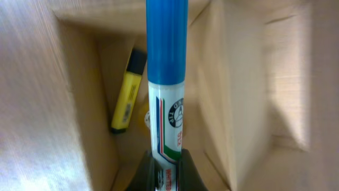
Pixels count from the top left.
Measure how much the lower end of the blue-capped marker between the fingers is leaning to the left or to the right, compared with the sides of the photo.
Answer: 0°
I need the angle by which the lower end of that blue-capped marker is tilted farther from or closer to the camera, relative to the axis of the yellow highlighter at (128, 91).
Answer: 10° farther
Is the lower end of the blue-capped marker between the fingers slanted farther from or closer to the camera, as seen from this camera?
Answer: farther
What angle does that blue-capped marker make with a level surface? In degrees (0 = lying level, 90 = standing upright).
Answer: 8°
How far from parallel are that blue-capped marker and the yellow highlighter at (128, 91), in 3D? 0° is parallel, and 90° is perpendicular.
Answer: 19°
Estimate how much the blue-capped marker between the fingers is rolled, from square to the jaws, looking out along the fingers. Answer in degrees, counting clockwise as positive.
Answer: 0
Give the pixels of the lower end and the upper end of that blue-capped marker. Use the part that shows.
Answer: (166, 190) and (166, 0)
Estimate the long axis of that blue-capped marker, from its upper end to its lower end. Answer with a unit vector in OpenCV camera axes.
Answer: (-0.01, 0.96, 0.27)
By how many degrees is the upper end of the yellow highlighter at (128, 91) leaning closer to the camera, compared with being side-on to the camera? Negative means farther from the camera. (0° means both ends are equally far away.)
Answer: 8
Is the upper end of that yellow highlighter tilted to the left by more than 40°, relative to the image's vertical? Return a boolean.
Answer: false
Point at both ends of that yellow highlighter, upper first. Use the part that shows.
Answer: (139, 49) and (117, 134)
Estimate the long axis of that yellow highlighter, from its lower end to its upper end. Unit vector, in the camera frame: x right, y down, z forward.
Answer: (0.28, -0.96, -0.09)
